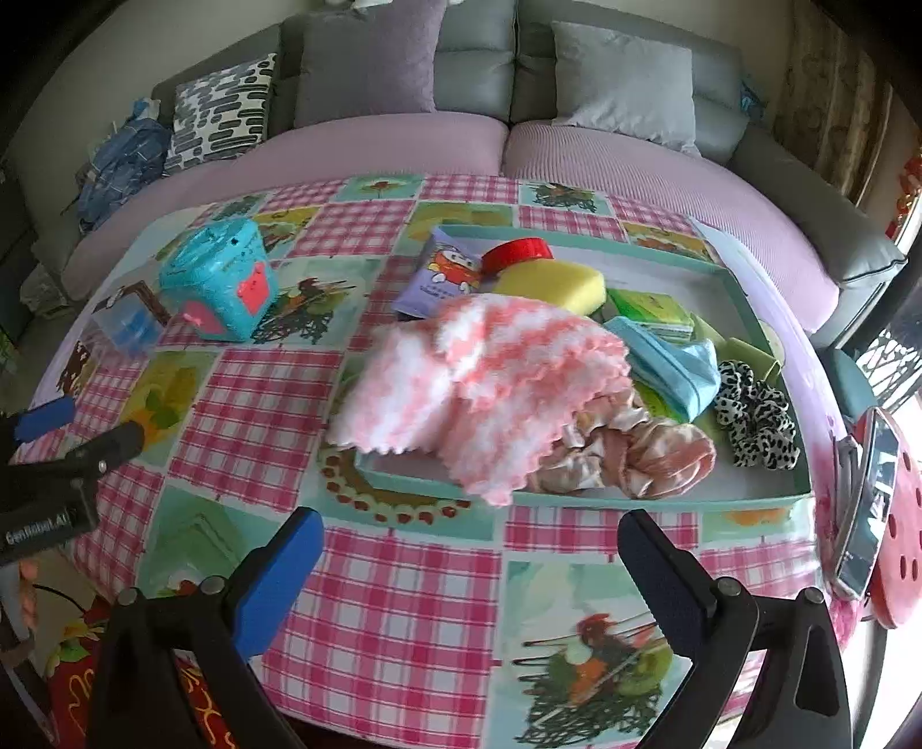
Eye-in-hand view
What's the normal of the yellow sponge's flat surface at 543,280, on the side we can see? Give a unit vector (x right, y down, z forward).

(-0.32, -0.63, -0.71)

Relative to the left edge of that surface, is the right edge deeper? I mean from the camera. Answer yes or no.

no

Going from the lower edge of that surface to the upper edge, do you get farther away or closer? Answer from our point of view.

farther away

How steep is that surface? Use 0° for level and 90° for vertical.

18 degrees

